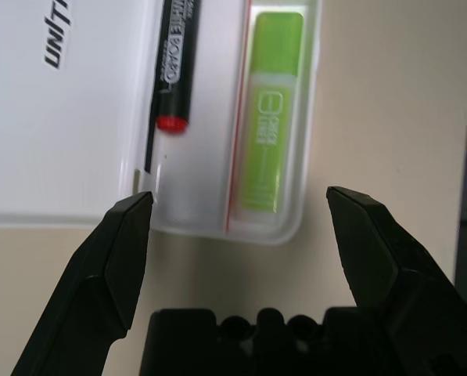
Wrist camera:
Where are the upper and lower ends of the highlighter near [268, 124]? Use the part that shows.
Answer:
[284, 12] and [254, 222]
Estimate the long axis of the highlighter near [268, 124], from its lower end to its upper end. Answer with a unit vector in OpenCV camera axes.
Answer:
x=0.15, y=-0.99, z=0.06
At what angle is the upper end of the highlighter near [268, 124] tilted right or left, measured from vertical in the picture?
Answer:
8° right
